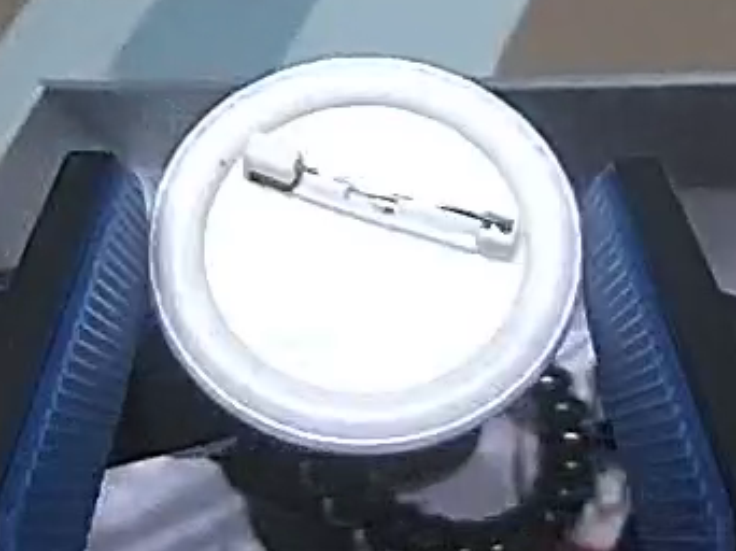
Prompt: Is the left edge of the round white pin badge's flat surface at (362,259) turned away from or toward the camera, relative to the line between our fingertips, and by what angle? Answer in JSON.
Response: {"direction": "away", "degrees": 1}

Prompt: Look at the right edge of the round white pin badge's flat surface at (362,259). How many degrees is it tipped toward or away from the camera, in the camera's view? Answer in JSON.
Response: {"direction": "toward", "degrees": 1}

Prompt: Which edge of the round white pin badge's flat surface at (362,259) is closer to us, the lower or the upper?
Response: the lower edge

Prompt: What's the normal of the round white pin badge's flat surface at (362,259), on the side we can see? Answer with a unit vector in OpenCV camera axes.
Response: [-0.02, -0.29, -0.96]

